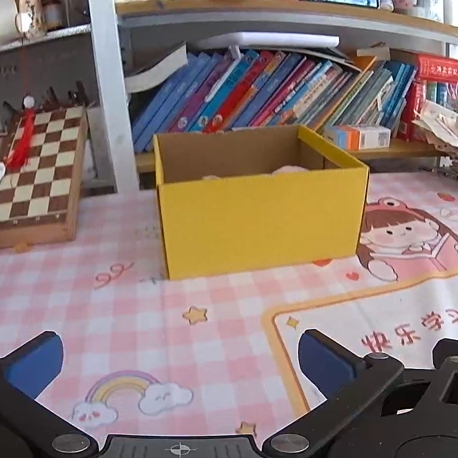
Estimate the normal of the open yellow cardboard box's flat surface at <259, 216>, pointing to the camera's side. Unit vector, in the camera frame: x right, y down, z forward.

x=0.20, y=0.49, z=-0.85

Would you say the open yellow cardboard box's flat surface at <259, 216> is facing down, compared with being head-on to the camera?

yes

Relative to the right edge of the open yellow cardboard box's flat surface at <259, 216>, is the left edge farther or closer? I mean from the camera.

closer

